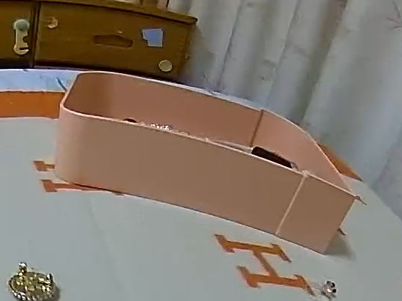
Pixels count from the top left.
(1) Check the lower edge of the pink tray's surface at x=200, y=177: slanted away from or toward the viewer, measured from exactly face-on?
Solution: Away
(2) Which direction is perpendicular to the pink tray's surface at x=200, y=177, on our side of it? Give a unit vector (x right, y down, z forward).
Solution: x=0.08, y=0.38, z=-0.92
